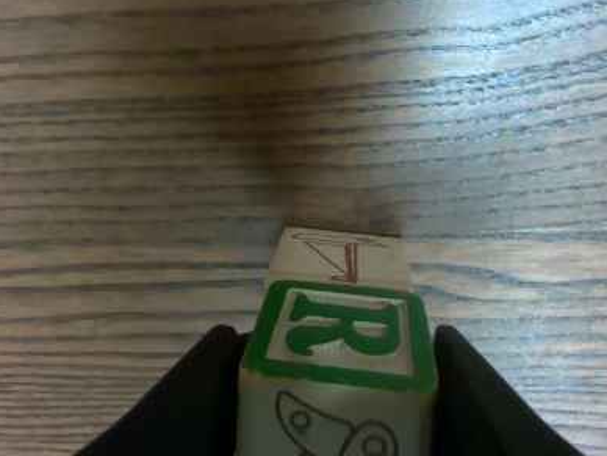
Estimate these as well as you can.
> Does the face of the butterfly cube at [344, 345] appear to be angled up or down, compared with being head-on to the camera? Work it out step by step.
Normal (right, down, forward): (0.06, -0.89, -0.45)
Result: Up.
